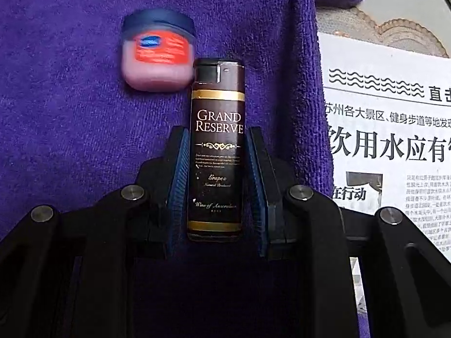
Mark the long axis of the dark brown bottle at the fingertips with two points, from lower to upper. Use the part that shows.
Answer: x=213, y=241 and x=219, y=58
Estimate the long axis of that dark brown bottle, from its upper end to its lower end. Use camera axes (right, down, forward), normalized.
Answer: (-0.03, 1.00, 0.00)
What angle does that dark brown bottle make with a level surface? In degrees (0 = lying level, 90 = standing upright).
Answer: 8 degrees
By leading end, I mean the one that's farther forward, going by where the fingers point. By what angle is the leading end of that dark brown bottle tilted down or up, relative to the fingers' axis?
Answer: up by 54 degrees
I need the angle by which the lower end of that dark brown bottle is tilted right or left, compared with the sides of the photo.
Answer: left by 2 degrees
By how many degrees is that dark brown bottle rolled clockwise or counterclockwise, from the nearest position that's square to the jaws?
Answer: clockwise by 2 degrees
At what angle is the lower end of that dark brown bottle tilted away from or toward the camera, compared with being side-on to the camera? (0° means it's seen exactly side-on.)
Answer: toward the camera by 4 degrees
